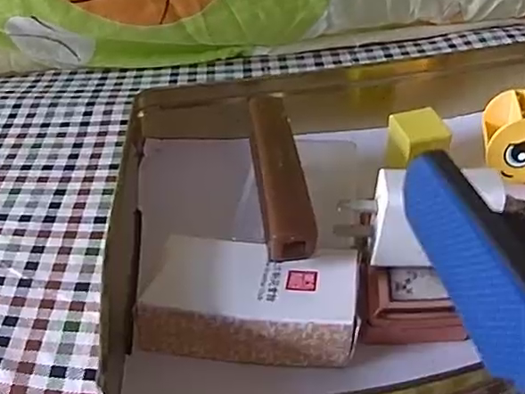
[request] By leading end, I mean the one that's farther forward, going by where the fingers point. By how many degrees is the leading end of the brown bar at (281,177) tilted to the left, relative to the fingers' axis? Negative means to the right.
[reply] -4
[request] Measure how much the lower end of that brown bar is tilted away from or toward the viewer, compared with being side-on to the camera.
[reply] 53° toward the viewer
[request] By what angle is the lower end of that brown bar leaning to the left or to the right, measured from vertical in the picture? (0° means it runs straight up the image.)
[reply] 10° to the right
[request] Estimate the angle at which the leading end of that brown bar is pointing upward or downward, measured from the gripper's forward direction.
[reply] 4° upward
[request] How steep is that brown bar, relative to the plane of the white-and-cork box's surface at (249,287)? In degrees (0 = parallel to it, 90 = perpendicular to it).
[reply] 3°
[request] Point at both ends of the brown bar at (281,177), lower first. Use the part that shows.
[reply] (295,260) and (265,94)
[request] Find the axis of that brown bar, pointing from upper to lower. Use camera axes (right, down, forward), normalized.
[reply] (0.09, 0.65, -0.76)
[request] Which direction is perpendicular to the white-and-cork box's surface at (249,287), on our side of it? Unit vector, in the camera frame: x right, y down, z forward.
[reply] (-0.01, -0.80, -0.61)
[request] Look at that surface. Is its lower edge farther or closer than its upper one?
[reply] closer
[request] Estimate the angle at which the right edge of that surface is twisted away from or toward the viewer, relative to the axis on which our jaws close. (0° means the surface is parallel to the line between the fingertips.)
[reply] 5° toward the viewer
